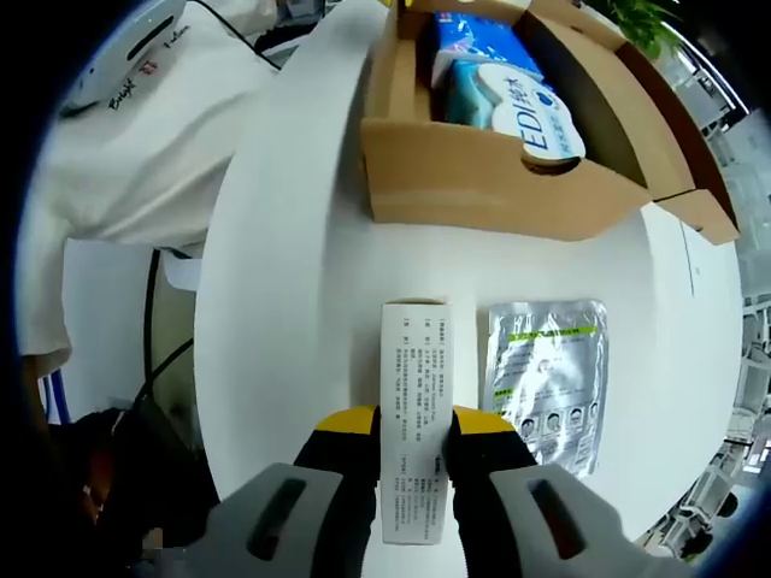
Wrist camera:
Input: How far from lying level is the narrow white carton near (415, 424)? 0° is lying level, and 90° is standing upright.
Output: 6°
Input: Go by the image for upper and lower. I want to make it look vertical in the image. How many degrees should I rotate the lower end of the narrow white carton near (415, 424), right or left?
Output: Turn it right by 1°
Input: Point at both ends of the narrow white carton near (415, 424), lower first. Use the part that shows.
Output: (411, 544) and (417, 301)
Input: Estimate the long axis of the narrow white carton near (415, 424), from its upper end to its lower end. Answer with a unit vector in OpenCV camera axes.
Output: [-0.04, 0.96, -0.26]
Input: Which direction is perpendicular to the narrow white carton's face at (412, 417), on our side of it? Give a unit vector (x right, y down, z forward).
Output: [-0.12, -0.26, -0.96]
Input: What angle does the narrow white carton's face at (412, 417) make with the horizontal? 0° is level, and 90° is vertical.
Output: 8°
